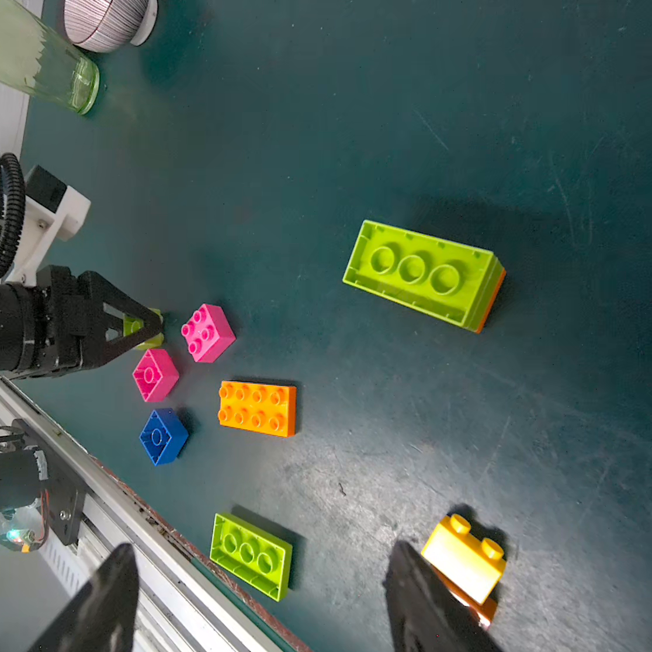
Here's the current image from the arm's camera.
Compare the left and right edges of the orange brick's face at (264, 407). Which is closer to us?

right

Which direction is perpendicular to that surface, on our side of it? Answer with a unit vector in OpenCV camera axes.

x=-0.45, y=-0.16, z=-0.88

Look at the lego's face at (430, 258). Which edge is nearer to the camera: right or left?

right

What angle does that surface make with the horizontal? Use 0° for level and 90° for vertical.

5 degrees

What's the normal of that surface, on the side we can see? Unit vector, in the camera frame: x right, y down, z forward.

x=-0.44, y=-0.04, z=-0.89

